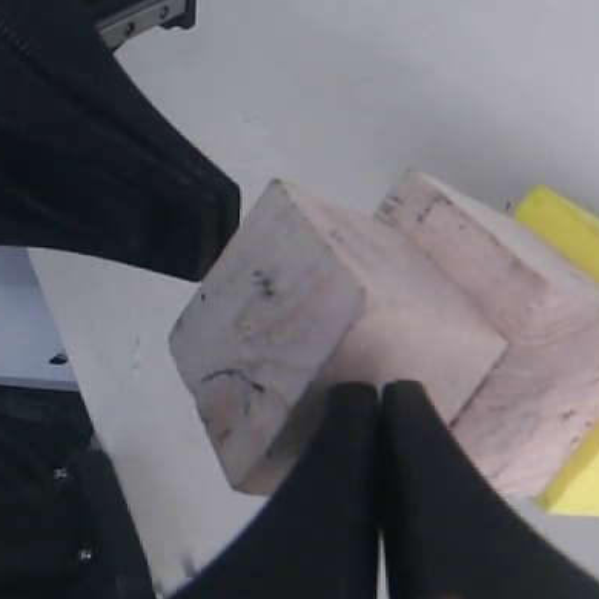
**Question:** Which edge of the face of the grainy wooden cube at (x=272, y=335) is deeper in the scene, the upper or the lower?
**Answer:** Upper

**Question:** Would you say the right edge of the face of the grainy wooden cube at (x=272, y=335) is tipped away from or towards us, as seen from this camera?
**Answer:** Towards

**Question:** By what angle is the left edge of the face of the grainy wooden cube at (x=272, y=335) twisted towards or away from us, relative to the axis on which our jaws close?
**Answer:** 42° away

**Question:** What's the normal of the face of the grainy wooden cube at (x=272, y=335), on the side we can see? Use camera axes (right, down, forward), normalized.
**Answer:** x=-0.71, y=-0.21, z=-0.67

